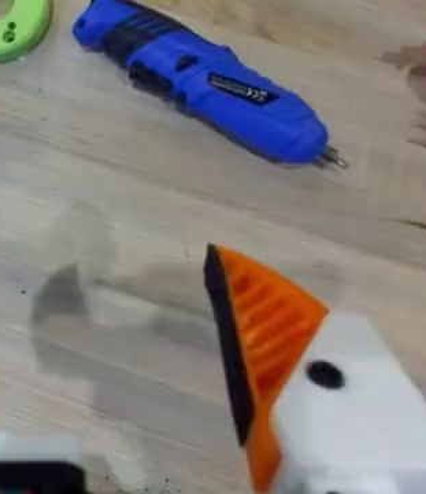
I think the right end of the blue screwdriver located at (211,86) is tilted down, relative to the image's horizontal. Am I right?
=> Yep.
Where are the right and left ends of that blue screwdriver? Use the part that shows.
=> (344,169) and (84,6)
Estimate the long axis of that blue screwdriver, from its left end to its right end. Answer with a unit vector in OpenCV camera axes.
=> [0.82, 0.56, 0.12]
